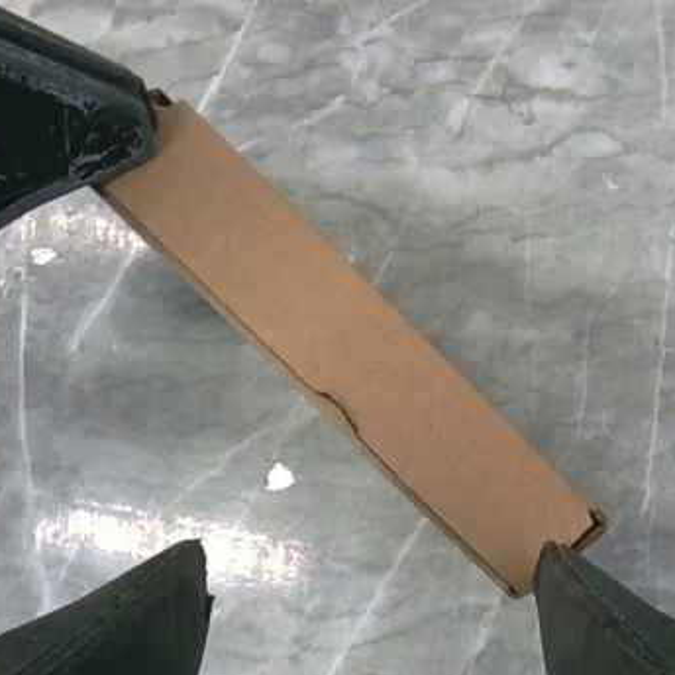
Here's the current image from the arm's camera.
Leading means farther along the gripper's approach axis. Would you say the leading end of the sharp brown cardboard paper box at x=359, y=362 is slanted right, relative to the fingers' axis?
Nope

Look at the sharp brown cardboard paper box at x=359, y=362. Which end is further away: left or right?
Left

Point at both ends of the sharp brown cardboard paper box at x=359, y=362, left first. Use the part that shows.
x=134, y=138 and x=565, y=568

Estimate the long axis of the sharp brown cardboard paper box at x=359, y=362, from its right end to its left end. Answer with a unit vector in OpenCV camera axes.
[-0.70, -0.69, 0.20]

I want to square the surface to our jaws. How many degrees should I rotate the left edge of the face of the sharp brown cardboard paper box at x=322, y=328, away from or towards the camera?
Turn it away from the camera by 6 degrees

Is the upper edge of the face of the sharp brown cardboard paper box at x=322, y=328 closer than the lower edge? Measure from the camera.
Nope

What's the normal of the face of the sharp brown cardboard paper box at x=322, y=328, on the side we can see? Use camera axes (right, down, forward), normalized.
[0.01, -0.29, -0.96]

